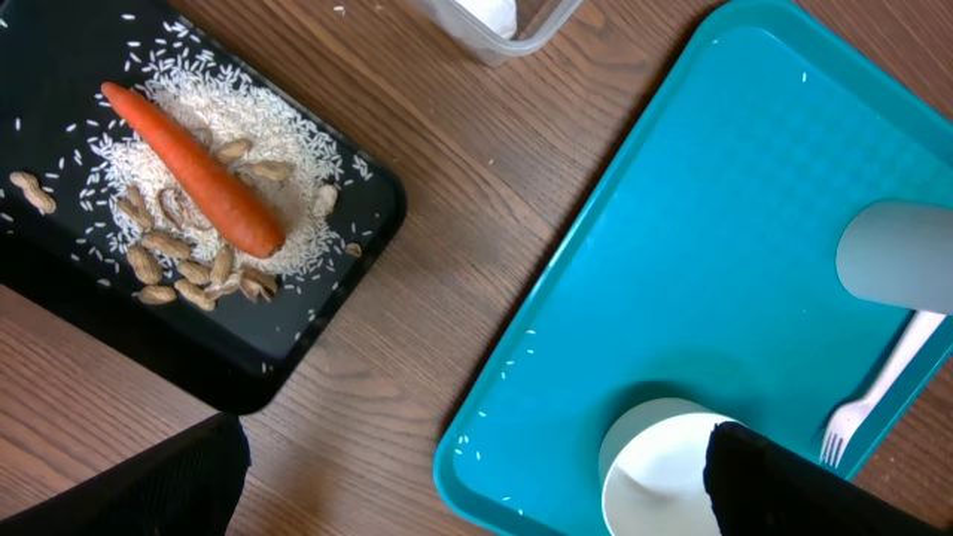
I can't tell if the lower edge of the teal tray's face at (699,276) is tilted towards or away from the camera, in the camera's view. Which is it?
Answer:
away from the camera
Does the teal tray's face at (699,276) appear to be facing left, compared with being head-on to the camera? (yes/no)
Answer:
no
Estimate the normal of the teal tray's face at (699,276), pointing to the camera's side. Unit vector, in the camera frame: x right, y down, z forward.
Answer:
(0.07, 0.20, -0.98)
